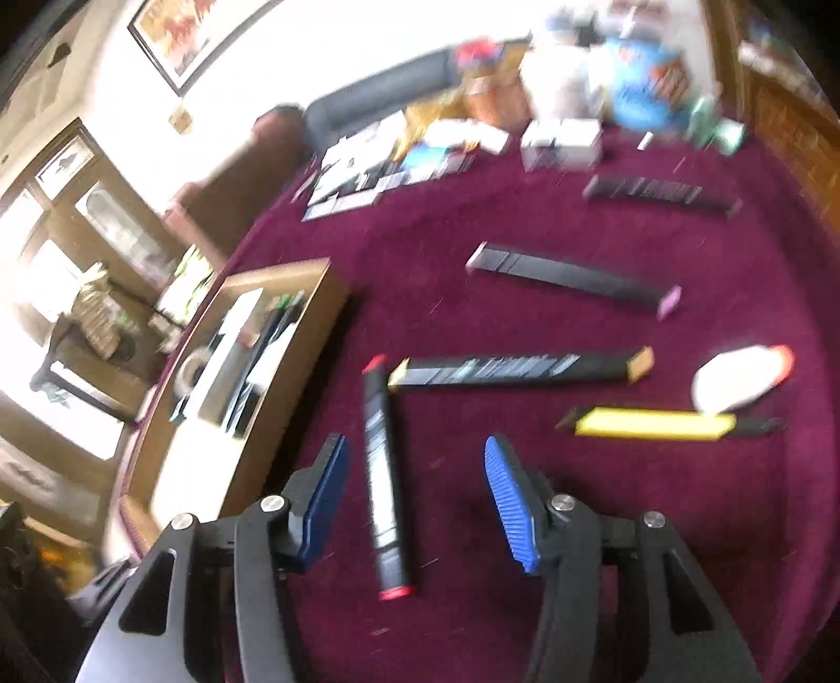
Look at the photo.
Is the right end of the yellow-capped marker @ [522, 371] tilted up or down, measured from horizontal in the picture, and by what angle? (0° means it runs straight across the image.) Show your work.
Ends: right [654, 364]; left [388, 375]
Result: 2° up.

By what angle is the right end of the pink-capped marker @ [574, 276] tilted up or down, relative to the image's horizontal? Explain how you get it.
Ends: right [678, 306]; left [467, 254]
Result: 14° down.

